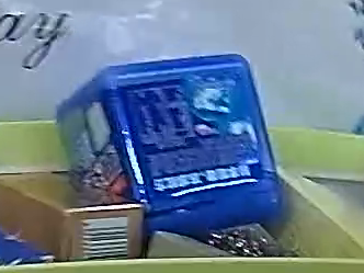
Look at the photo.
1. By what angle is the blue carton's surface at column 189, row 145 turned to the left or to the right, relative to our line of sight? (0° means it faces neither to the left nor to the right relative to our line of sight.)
right by 26 deg
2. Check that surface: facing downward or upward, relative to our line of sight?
up
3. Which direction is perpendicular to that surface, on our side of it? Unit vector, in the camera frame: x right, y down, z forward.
(0.42, -0.21, -0.88)
